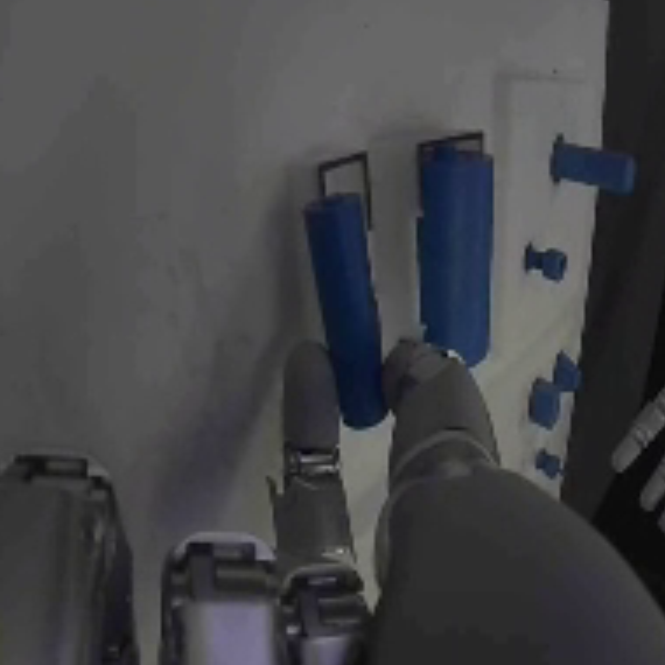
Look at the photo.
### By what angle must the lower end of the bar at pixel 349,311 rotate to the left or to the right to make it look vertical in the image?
Turn it 8° to the left.

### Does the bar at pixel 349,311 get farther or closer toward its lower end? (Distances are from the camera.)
Farther.

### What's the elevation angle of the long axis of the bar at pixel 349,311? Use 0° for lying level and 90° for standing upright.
1°.

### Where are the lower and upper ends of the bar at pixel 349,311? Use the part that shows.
365,428 and 333,192

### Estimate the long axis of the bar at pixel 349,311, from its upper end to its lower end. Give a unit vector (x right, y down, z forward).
x=0.17, y=0.90, z=0.39

